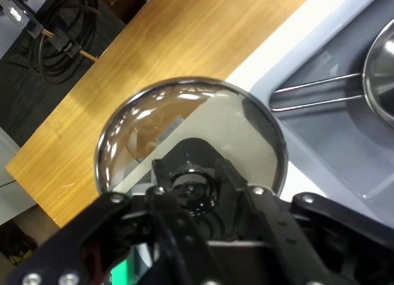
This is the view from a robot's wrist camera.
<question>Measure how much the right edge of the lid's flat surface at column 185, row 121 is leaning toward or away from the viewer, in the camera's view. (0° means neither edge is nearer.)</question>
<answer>Away from the viewer by 3°.</answer>
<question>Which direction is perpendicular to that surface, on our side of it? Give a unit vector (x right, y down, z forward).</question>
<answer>(0.10, 0.10, -0.99)</answer>
